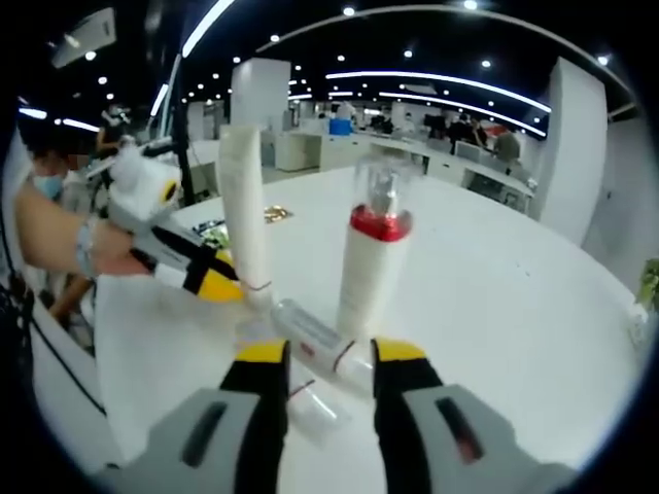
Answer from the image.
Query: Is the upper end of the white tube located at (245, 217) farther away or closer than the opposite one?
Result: Closer.
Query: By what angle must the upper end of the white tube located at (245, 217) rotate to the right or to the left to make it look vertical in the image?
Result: Turn it to the right by 7 degrees.
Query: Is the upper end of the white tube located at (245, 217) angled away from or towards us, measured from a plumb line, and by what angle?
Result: Away from us by 4 degrees.
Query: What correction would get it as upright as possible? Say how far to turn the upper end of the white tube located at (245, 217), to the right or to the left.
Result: Turn it to the right by 1 degree.
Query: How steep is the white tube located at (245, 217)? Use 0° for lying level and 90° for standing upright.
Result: 86 degrees.
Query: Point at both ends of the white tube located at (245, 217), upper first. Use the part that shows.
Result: (239, 124) and (261, 310)
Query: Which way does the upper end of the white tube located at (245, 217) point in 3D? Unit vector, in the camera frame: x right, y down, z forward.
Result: x=0.04, y=-0.87, z=-0.48
